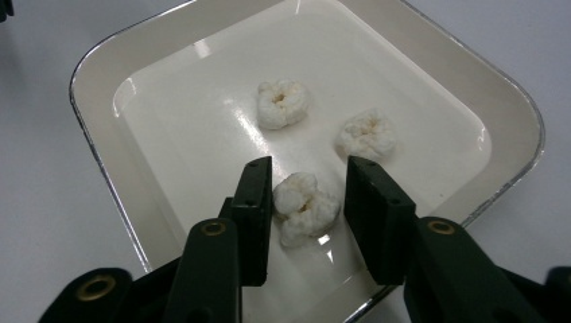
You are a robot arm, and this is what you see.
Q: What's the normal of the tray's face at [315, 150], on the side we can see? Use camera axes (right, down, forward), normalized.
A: (-0.02, -0.45, -0.89)
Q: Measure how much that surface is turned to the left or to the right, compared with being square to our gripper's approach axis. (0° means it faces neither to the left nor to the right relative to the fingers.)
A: 2° left.
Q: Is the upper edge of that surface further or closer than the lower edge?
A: Further.
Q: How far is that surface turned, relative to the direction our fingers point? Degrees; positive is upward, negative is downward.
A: 45
